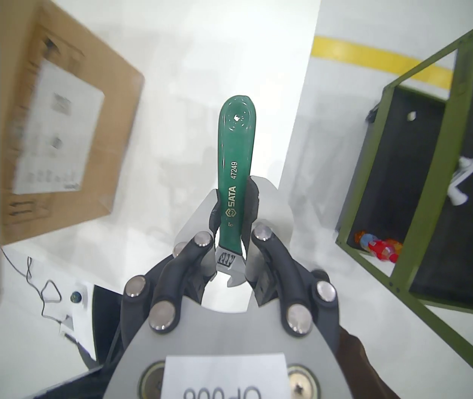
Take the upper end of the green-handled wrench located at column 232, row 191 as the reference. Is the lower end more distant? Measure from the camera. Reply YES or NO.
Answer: YES
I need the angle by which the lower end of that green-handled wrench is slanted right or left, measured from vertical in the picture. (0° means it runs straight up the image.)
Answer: Left by 3°
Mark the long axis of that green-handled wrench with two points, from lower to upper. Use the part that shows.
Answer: column 227, row 286 and column 238, row 95
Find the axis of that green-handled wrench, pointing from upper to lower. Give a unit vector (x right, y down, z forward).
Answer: x=-0.06, y=0.93, z=0.37
